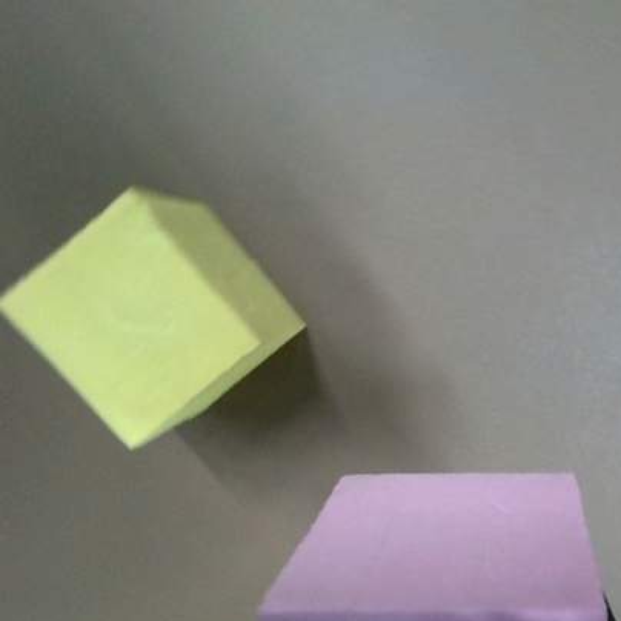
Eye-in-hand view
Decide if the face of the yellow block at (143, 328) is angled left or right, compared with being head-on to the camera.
Left.
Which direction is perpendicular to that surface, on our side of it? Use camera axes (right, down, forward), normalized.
(-0.27, 0.07, -0.96)
